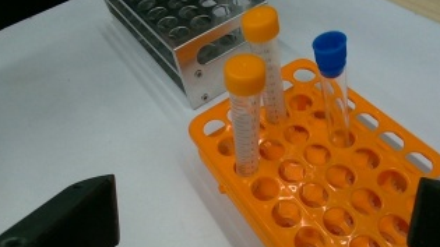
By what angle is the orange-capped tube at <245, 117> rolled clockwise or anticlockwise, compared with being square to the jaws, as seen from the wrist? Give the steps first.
Ends: lower <246, 176>; upper <244, 54>
Axis, upper to lower (right, down, forward): [0.08, 0.68, 0.73]
Fingers: [0.03, -0.17, 0.98]
Result: 4 deg anticlockwise.
